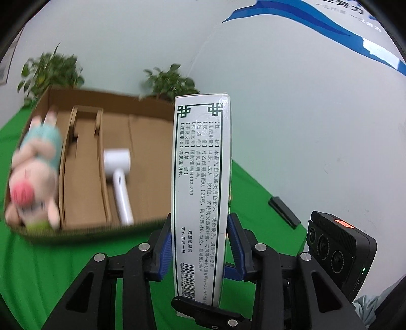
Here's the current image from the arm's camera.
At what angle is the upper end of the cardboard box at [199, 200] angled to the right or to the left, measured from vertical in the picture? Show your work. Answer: Ends: upper [201, 93]; lower [198, 306]
Result: 1 degree right
